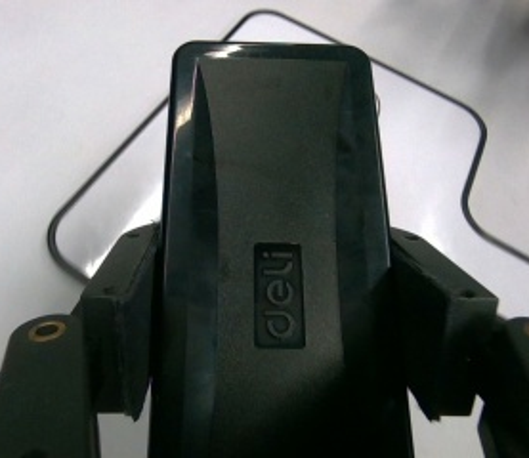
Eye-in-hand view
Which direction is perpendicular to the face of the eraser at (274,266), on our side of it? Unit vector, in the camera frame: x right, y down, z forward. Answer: [0.14, -0.31, -0.94]
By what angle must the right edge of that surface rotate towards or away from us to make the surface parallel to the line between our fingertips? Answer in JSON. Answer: {"turn": "towards", "degrees": 4}
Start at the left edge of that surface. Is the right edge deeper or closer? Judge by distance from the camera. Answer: Deeper.
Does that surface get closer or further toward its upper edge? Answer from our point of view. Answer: Further.
